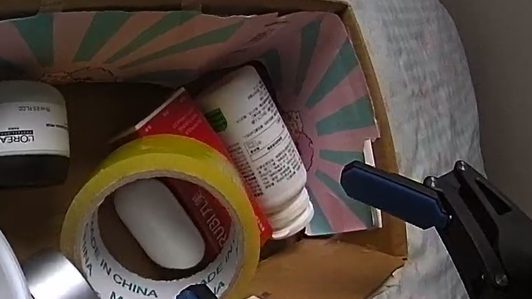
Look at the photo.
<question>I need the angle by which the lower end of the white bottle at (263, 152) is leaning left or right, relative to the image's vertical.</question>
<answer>Right by 24°.</answer>
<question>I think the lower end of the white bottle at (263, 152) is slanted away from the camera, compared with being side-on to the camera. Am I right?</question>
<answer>Yes.</answer>
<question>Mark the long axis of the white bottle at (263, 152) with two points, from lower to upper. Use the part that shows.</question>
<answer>(296, 234) and (224, 72)</answer>
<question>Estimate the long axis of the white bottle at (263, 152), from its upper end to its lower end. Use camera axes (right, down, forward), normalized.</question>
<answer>[0.41, 0.86, 0.31]</answer>
